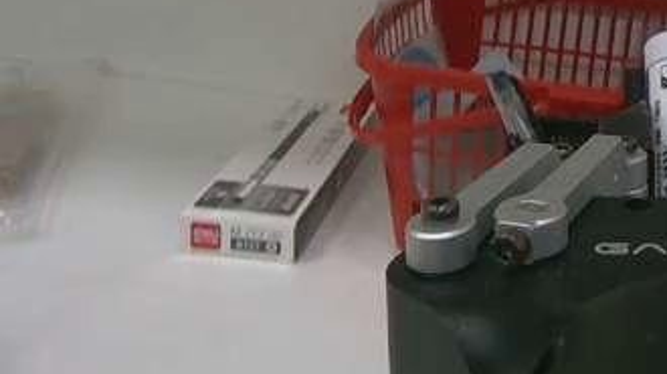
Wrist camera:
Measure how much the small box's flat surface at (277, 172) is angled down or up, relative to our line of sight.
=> 61° up
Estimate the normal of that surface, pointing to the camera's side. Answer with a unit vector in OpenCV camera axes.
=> [0.00, -0.86, -0.50]
